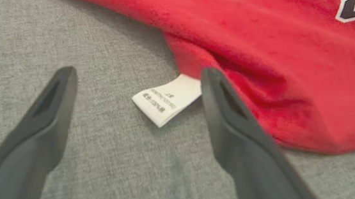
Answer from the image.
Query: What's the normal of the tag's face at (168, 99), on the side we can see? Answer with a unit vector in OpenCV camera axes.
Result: x=0.06, y=-0.73, z=-0.68
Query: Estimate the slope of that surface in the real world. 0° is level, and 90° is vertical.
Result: 17 degrees
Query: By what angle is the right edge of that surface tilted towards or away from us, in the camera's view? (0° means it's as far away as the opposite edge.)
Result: 3 degrees away
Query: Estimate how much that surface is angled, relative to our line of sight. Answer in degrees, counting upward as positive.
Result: 47
